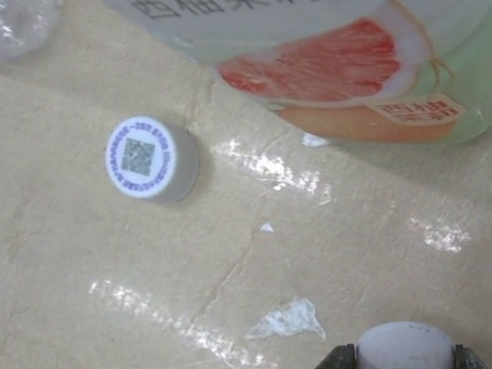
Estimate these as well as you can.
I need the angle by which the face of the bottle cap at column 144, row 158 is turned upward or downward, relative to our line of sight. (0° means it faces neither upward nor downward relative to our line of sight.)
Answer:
11 deg up
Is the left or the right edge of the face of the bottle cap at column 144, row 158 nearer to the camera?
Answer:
right
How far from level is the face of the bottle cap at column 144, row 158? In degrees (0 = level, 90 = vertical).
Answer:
1 deg
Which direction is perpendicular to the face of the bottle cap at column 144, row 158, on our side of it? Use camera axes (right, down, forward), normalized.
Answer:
x=-0.46, y=-0.13, z=-0.88
